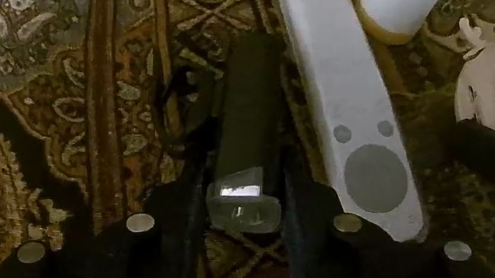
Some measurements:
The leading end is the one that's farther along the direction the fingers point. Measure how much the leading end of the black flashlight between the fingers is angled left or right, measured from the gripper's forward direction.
5 deg right
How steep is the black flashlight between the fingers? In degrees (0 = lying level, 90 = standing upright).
7 deg
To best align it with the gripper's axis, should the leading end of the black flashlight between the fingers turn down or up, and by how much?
turn it 33 deg down
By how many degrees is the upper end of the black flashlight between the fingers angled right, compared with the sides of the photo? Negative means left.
4
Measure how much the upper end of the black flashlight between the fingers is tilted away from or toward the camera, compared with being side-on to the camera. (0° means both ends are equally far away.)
33 deg away from the camera
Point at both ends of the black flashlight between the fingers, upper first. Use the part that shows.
x=256, y=31 and x=241, y=234
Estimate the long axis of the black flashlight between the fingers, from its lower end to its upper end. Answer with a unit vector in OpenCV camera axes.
(0.07, -0.87, 0.50)
